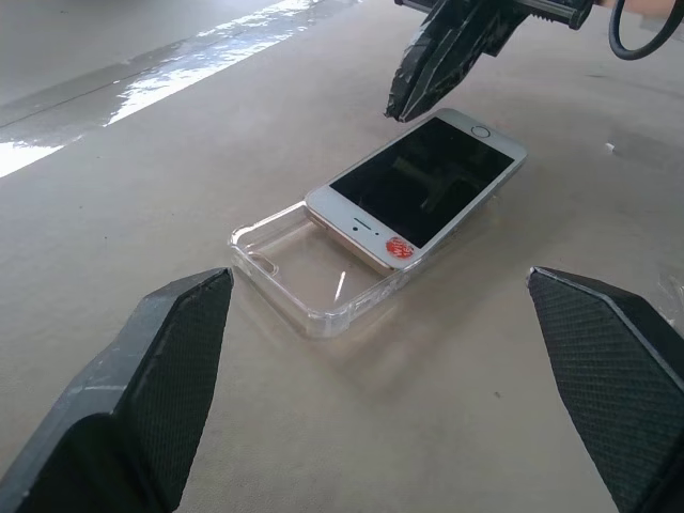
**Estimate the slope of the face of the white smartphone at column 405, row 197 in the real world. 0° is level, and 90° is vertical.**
7°.

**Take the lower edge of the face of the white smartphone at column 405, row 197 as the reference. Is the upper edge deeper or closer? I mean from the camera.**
Deeper.

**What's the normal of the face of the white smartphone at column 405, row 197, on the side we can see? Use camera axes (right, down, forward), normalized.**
x=0.07, y=-0.59, z=-0.80

